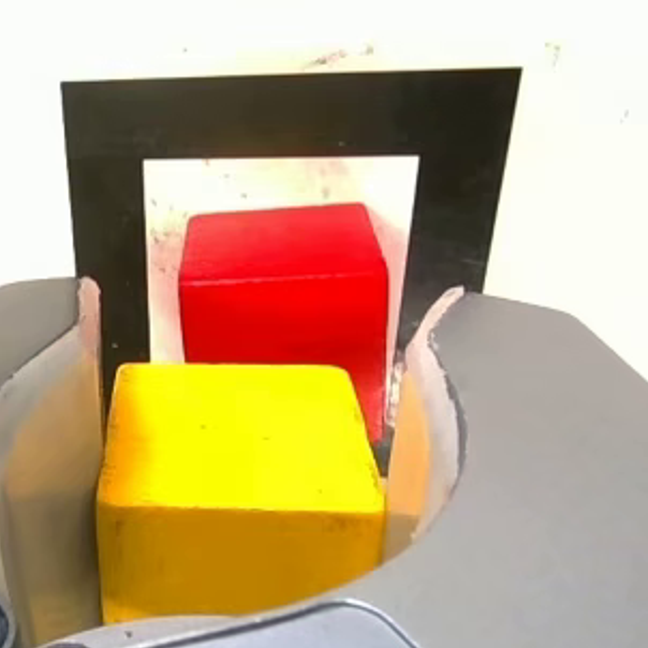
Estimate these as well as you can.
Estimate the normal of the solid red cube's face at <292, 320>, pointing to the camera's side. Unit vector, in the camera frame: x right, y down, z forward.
[0.08, 0.44, -0.90]

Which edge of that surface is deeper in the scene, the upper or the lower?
the lower edge

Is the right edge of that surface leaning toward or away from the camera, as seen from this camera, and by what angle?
3° away from the camera

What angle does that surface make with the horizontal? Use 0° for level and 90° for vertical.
1°

